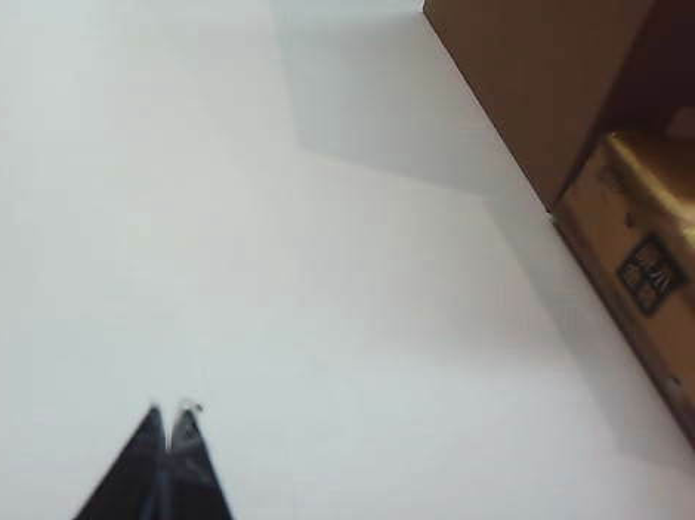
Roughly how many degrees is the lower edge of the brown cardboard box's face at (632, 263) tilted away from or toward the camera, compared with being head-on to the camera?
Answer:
6 deg toward.
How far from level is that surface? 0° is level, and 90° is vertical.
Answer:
87 deg.
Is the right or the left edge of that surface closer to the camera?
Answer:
Right.
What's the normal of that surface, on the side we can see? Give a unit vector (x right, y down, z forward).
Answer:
[-0.95, -0.08, -0.31]
